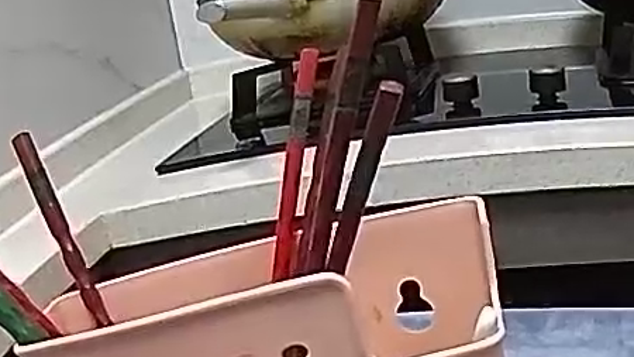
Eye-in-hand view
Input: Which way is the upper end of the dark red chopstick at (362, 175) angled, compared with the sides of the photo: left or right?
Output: right
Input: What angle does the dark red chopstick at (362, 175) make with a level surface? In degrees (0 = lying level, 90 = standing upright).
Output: 60 deg
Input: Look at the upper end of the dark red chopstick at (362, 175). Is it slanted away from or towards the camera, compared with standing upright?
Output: towards
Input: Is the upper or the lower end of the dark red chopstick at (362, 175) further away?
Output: lower
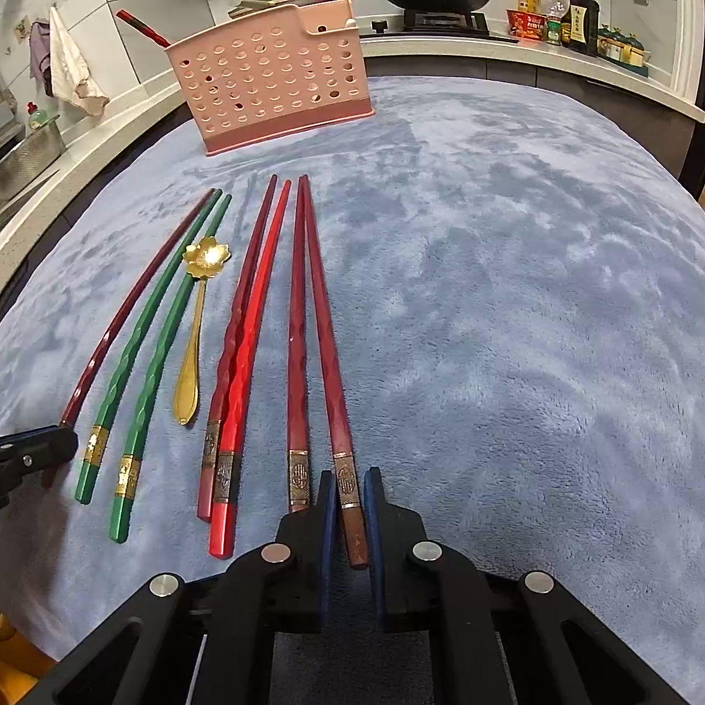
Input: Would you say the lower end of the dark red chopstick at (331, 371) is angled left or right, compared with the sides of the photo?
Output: right
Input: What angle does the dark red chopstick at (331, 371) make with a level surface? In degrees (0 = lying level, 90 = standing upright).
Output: 1 deg
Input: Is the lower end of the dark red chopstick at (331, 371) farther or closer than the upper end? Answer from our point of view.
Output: closer
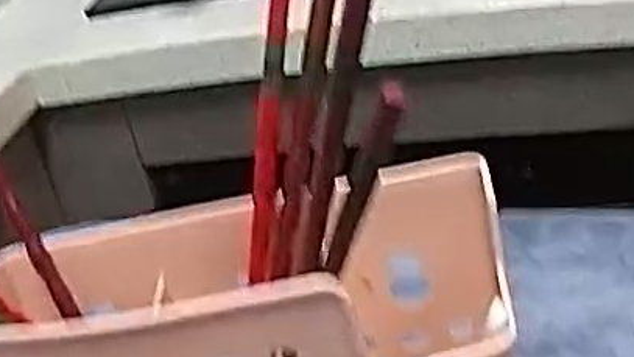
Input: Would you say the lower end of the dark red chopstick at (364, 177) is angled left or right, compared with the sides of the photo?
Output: left
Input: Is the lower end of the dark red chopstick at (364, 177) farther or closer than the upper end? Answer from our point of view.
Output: farther
